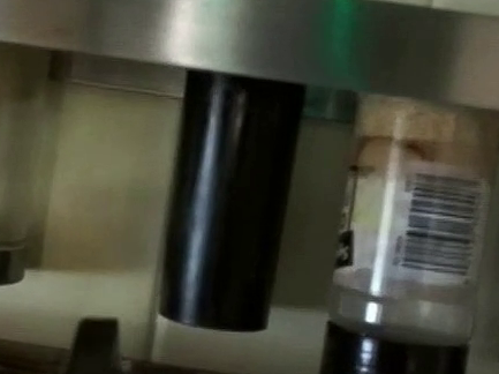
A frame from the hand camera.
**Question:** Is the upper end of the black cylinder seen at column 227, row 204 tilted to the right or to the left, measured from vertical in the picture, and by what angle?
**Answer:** to the right by 8°

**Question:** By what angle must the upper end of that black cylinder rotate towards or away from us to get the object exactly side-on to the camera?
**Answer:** turn it away from us by 3°

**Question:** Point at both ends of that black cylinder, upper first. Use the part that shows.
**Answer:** column 244, row 76 and column 210, row 330

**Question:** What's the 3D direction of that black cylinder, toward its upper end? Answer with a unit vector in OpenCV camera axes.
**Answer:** (0.13, -0.99, -0.04)

